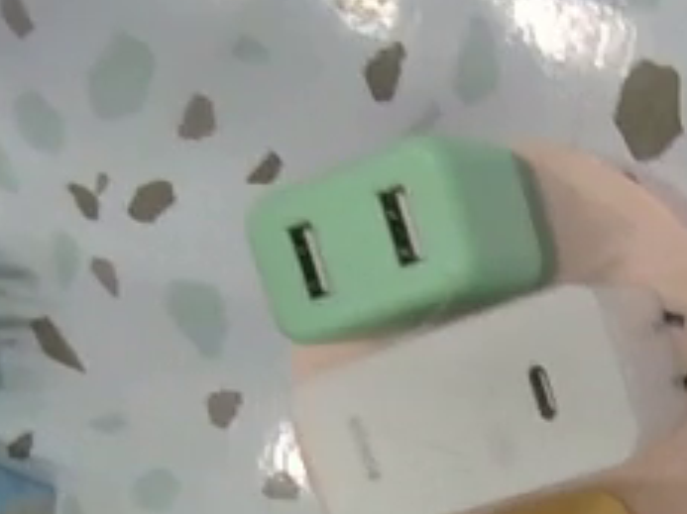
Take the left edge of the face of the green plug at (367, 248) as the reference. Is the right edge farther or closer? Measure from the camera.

Closer

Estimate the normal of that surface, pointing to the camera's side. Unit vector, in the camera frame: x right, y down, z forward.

x=-0.45, y=0.01, z=-0.89

